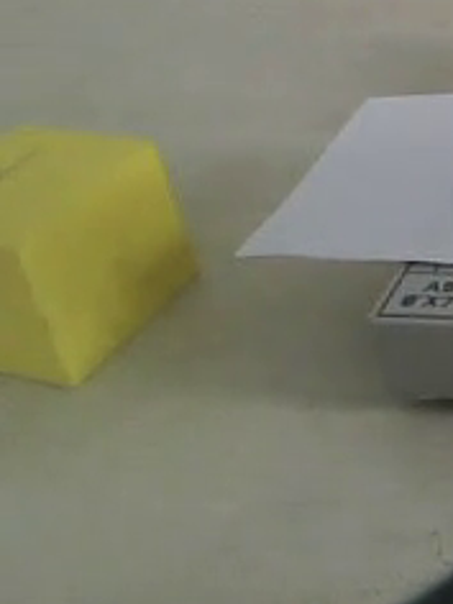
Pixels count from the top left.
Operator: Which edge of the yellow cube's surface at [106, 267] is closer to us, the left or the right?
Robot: The left edge
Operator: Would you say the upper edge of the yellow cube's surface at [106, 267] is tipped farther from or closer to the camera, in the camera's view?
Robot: Closer to the camera
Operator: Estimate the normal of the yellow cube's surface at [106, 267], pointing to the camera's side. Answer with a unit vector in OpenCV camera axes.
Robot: [0.76, 0.18, -0.63]
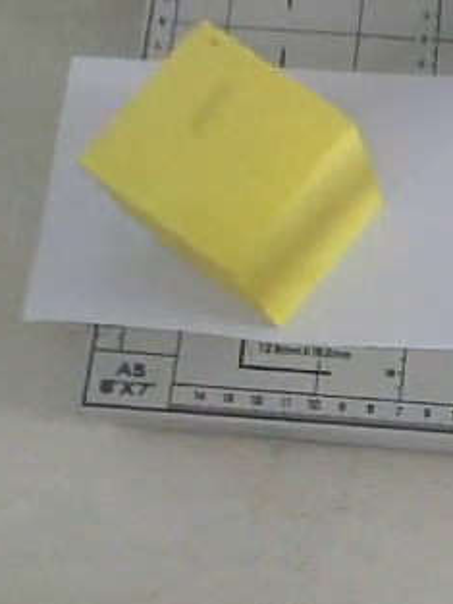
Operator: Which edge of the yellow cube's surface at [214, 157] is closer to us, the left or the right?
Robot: The right edge
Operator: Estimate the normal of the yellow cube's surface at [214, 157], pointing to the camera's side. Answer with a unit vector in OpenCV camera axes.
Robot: [-0.29, -0.34, -0.90]
